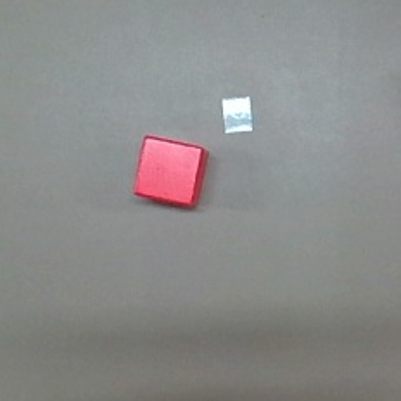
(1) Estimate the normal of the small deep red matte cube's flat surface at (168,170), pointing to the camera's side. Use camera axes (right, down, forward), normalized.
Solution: [-0.11, -0.03, -0.99]
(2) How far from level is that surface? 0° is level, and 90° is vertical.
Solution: 3 deg.
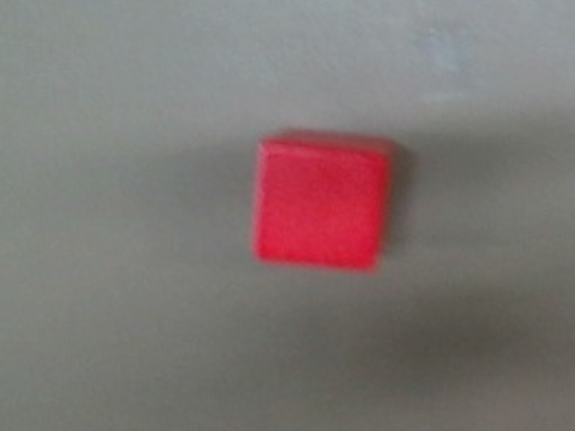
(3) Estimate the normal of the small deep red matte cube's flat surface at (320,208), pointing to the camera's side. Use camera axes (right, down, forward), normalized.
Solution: [-0.16, 0.18, -0.97]
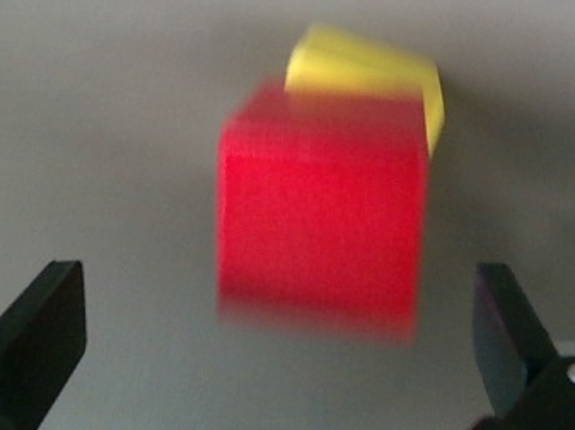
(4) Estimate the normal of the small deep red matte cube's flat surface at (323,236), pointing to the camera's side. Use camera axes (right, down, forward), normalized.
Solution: [-0.13, 0.44, -0.89]
